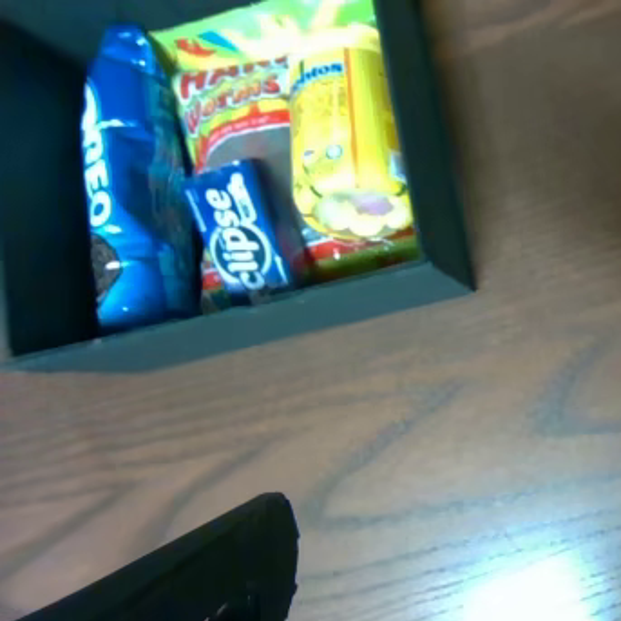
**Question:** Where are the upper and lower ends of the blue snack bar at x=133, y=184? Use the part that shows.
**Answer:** x=115, y=23 and x=148, y=329

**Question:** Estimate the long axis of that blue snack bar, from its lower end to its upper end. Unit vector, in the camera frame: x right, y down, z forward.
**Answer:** [-0.13, -0.96, 0.25]

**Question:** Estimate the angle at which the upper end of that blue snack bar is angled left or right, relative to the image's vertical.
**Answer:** 6 deg left

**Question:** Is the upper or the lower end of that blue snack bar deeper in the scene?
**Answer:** The upper end

